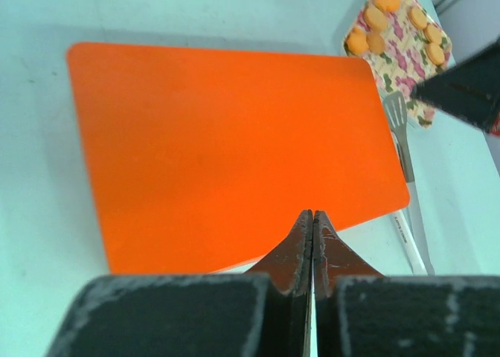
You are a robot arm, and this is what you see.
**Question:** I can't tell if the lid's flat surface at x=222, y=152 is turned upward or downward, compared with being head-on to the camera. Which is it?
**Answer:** upward

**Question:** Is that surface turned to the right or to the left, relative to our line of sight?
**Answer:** to the right

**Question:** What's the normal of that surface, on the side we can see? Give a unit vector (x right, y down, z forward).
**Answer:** (0.33, -0.27, -0.90)

